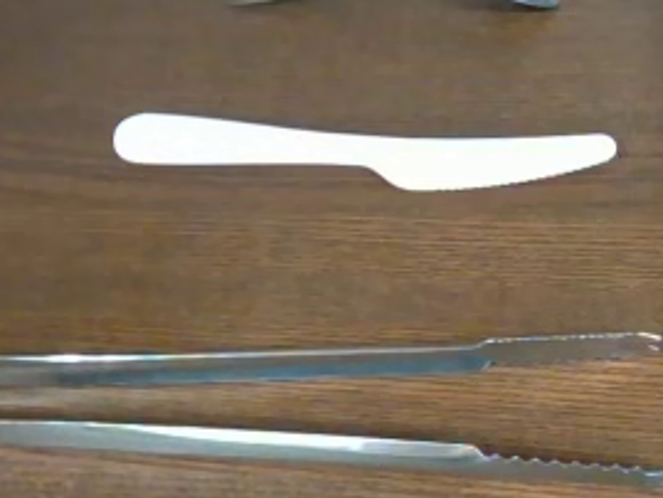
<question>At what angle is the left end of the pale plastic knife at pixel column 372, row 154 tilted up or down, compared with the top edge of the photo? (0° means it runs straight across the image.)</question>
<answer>4 degrees up</answer>
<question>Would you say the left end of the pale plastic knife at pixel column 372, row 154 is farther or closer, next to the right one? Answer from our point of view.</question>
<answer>Farther</answer>
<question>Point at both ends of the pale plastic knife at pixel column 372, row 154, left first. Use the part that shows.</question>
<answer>column 113, row 134 and column 612, row 173</answer>
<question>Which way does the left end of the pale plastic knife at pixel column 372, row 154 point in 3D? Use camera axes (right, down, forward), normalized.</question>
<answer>[-0.93, -0.08, 0.36]</answer>
